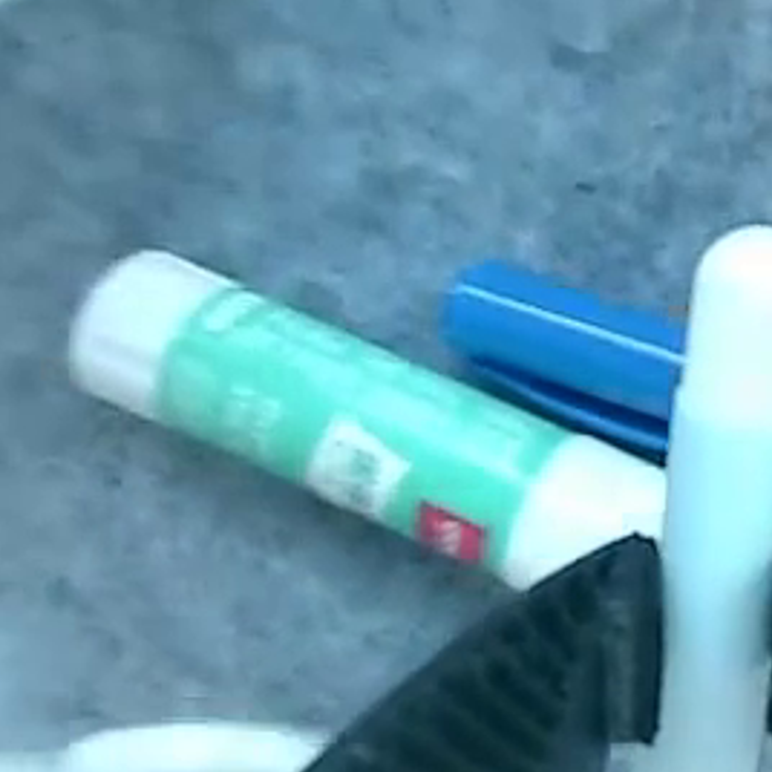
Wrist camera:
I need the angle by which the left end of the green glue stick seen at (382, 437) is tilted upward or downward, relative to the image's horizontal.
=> up by 23 deg
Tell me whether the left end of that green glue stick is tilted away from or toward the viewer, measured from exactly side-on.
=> away
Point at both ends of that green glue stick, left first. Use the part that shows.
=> (79, 305) and (652, 554)
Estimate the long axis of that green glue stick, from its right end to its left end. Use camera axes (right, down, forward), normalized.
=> (-0.83, -0.38, 0.42)
